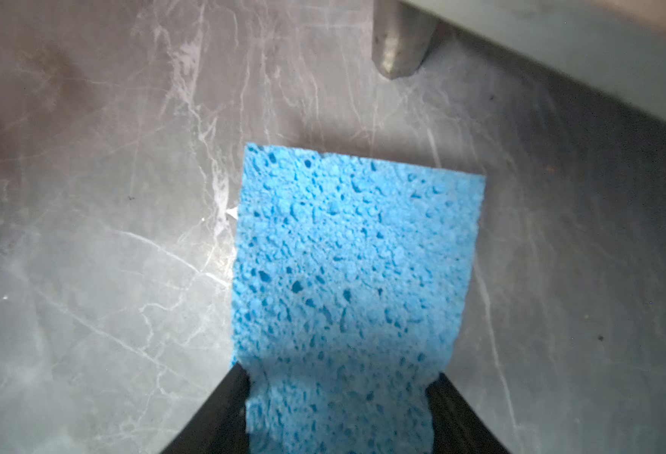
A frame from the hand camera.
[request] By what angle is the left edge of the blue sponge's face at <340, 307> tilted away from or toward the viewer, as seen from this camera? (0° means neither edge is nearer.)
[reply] Away by 7°.
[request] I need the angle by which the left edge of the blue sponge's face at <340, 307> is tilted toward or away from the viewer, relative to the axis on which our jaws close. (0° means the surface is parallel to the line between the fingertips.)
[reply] Away by 7°.
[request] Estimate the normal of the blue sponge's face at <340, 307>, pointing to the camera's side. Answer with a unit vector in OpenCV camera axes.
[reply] x=-0.14, y=0.02, z=-0.99
